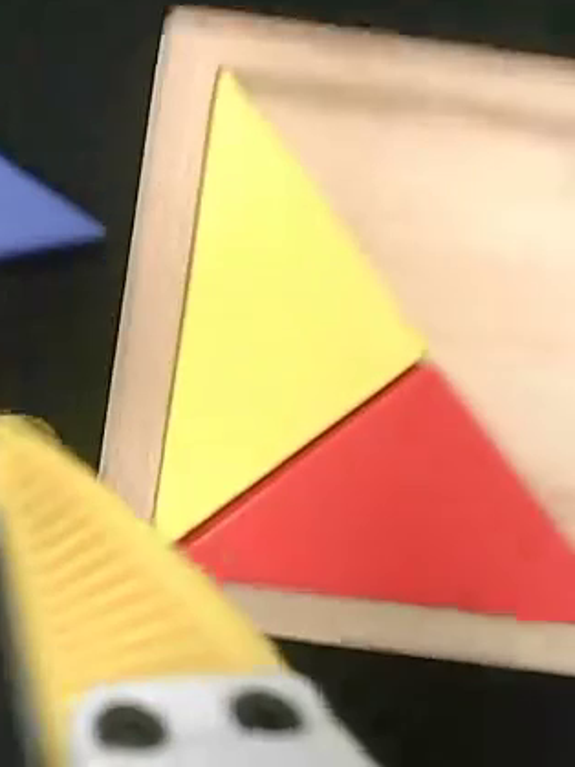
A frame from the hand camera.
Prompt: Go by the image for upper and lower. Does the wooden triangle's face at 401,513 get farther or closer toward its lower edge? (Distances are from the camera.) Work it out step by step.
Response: Normal (right, down, forward): (0.38, 0.11, -0.92)
Result: Farther.

